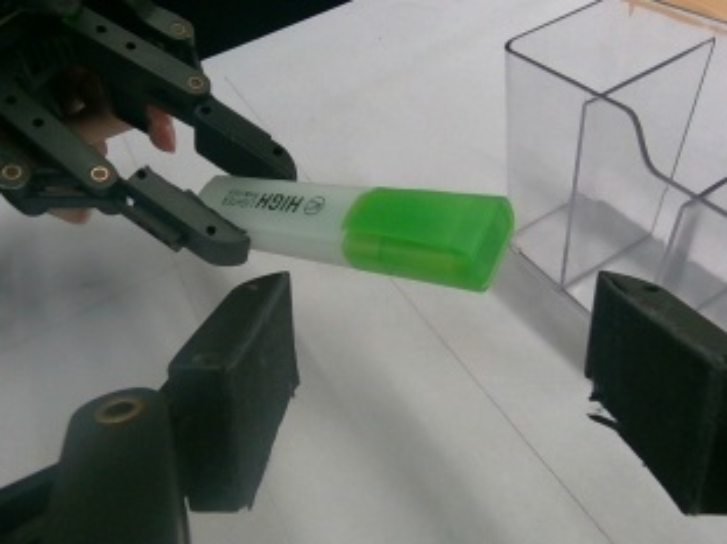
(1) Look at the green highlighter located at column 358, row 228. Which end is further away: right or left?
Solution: the left end
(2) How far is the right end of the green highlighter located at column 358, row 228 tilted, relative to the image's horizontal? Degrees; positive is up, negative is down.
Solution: -8
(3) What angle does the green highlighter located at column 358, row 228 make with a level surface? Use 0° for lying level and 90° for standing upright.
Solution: 9°
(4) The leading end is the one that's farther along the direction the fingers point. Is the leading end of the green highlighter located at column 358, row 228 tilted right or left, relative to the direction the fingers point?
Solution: left
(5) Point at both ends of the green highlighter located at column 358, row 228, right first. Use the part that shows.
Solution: column 510, row 248 and column 198, row 207
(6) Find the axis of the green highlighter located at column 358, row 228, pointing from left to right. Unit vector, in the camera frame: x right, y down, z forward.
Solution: x=0.80, y=0.15, z=-0.58
